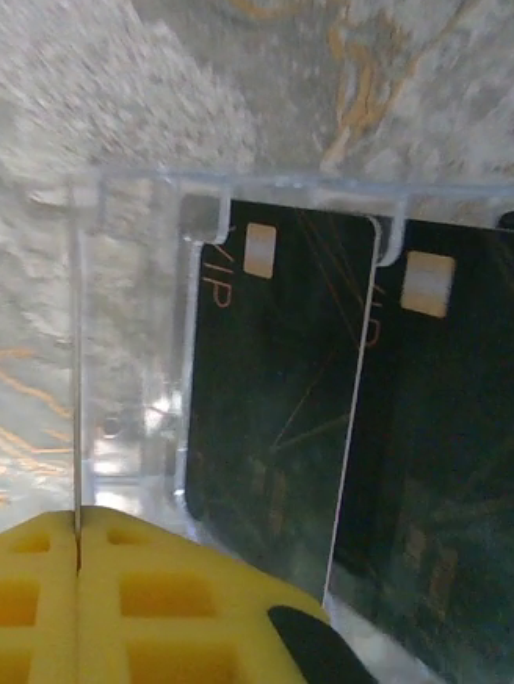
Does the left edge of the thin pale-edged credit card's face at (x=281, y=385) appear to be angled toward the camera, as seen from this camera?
No

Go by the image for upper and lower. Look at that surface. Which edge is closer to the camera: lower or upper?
The upper edge

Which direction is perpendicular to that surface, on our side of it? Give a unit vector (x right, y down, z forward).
(-0.71, 0.16, -0.69)

